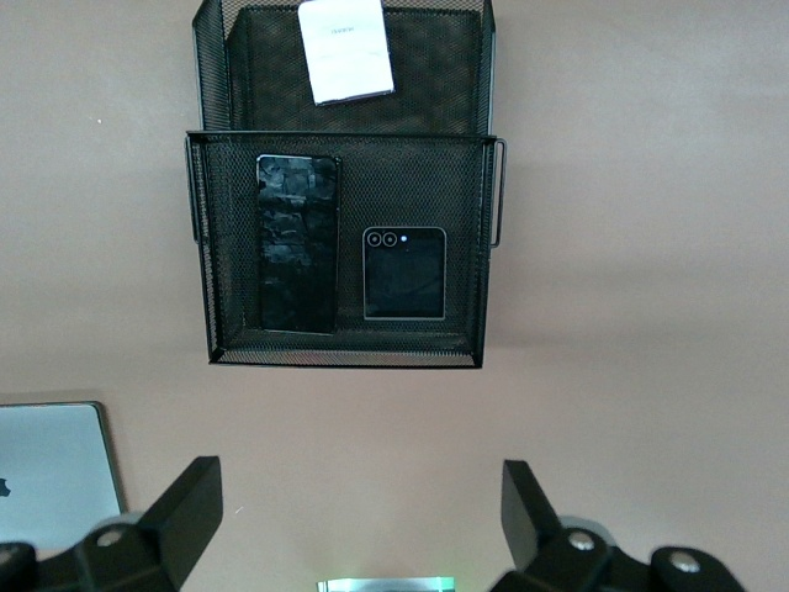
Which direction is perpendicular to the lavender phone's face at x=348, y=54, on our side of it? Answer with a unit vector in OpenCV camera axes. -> [-0.05, 0.25, -0.97]
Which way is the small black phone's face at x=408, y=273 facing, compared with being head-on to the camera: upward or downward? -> down
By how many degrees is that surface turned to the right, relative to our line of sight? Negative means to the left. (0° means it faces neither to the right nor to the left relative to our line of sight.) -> 0
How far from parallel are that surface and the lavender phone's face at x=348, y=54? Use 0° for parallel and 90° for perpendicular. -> 2°
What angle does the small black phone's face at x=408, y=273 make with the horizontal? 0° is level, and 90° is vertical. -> 1°
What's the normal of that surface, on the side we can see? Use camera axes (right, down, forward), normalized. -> [-0.02, 0.23, -0.97]
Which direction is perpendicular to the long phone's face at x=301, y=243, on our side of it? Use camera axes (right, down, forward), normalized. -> [-0.04, 0.25, -0.97]
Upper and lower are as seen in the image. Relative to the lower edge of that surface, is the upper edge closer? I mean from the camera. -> yep
